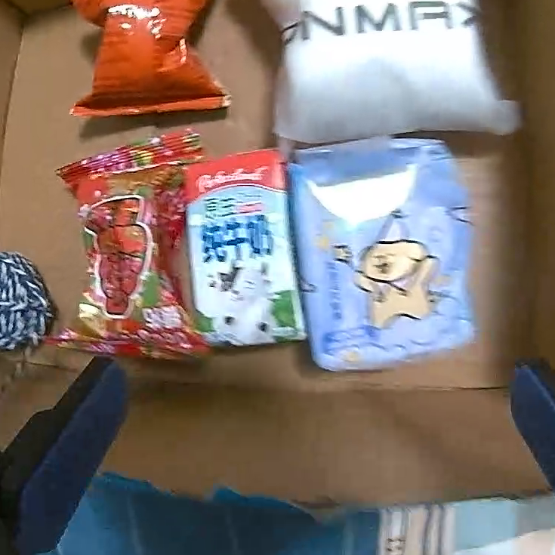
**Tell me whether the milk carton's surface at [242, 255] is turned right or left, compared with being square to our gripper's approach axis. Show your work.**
Normal (right, down, forward): (-0.22, 0.02, -0.98)
Fingers: (0.07, -0.35, 0.93)
Result: left

